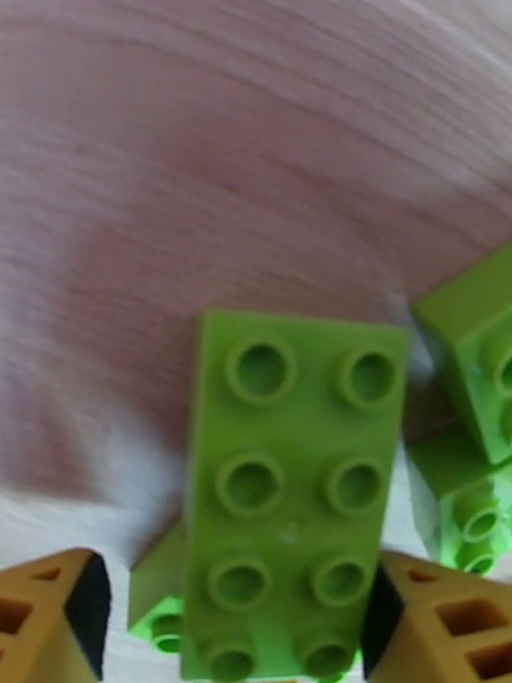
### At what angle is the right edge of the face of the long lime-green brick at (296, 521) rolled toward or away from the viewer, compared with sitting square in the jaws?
Away from the viewer by 4 deg

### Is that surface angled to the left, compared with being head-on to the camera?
No

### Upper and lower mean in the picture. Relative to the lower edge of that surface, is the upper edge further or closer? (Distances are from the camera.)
Closer

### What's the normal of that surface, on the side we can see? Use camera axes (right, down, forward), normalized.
(0.13, 0.11, -0.99)

